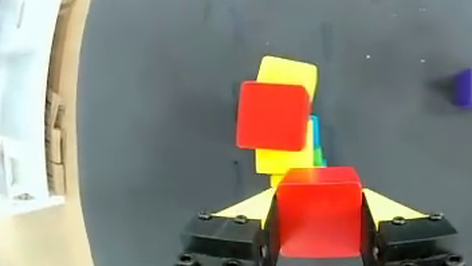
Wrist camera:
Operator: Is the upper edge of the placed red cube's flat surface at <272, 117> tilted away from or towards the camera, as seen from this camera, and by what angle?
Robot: Away by 4°.
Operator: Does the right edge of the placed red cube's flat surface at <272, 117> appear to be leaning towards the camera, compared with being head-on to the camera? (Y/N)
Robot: Y
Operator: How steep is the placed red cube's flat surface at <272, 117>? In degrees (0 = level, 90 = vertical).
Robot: 3°.
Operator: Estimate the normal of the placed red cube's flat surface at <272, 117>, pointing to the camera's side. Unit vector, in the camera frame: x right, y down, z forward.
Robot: x=-0.27, y=-0.01, z=-0.96
